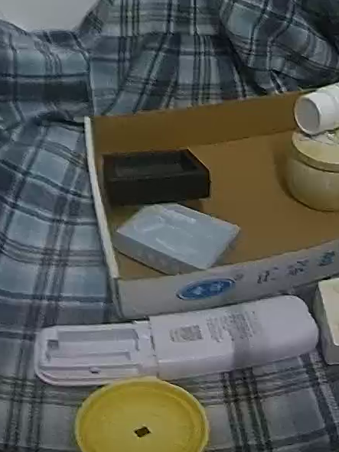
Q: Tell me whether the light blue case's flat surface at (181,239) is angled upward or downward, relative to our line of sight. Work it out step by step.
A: Normal (right, down, forward): [0.04, -0.73, -0.69]
Result: up
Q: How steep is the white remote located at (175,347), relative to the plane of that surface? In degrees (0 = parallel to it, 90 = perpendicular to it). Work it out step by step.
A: Ends: right (315,315); left (32,359)
Axis, left to right (right, down, forward): [0.98, -0.15, 0.09]
Other normal: [0.04, -0.73, -0.69]
Result: 5 degrees
